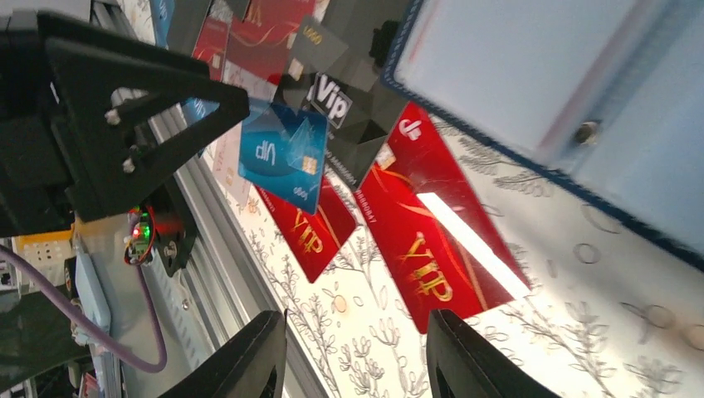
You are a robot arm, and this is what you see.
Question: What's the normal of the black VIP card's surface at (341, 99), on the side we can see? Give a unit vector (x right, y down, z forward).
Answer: (-0.69, 0.07, -0.72)

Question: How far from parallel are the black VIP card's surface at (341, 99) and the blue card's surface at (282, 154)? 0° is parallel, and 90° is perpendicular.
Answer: 1°

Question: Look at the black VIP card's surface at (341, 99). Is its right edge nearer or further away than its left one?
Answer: nearer

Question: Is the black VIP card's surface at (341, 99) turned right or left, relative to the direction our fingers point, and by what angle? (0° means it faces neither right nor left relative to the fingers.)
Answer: 43° left

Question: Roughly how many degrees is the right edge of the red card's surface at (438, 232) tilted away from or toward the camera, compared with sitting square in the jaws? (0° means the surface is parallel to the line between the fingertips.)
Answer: 41° toward

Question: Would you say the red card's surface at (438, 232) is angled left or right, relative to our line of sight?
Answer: left

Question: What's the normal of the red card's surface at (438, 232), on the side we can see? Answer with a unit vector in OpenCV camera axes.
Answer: (-0.69, 0.07, -0.72)

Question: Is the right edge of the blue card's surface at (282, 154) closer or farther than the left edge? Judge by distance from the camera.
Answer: closer

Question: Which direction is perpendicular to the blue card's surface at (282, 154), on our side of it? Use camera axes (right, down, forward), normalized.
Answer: (-0.70, 0.08, -0.71)

